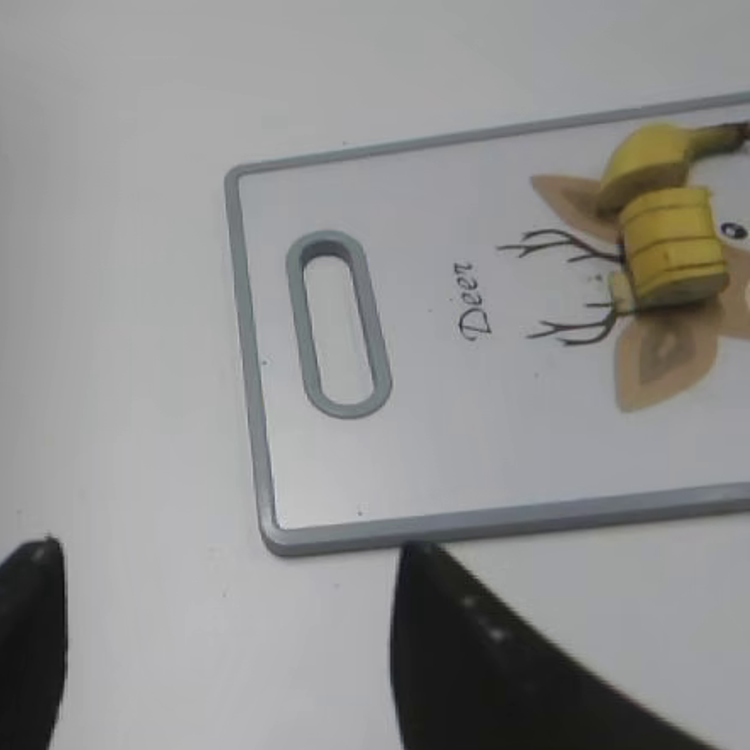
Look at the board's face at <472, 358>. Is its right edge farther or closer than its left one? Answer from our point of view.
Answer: farther
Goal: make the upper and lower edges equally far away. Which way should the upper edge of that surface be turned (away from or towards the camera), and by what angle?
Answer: turn it 34° towards the camera
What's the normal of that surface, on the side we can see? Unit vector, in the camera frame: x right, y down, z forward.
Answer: x=0.07, y=-0.53, z=-0.84
